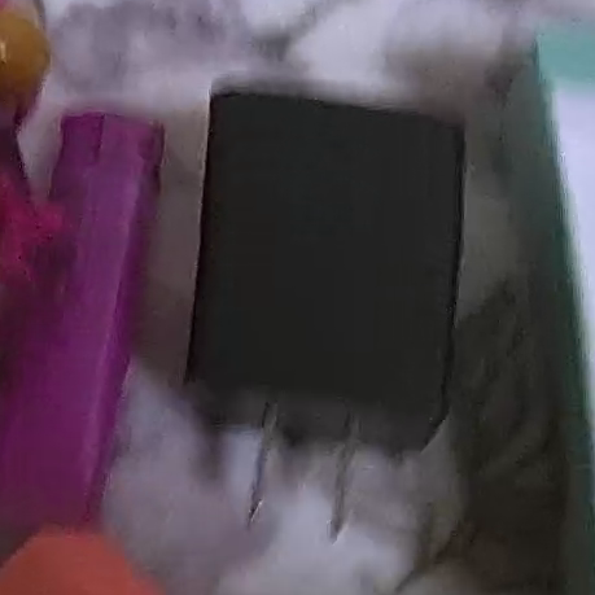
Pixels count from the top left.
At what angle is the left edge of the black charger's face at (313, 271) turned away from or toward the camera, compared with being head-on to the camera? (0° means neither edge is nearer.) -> toward the camera by 4°
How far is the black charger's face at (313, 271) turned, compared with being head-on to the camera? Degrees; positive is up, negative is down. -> 22
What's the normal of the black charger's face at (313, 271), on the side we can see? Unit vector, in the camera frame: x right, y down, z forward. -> [0.04, -0.35, -0.94]
